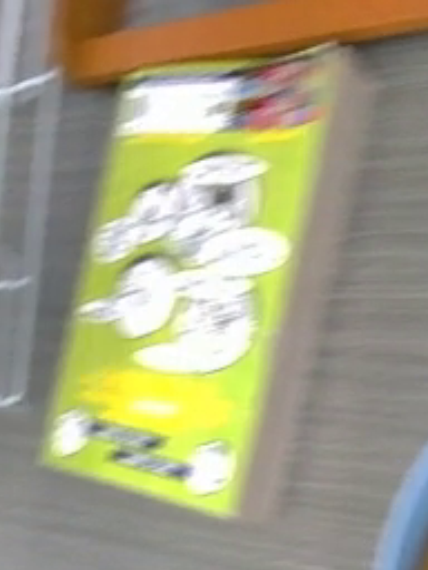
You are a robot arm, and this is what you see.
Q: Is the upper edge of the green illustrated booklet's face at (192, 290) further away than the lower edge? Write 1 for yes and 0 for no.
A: 1
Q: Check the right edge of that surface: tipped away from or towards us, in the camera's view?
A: Towards us
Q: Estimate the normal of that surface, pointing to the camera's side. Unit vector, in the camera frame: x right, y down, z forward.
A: (-0.63, -0.29, -0.72)
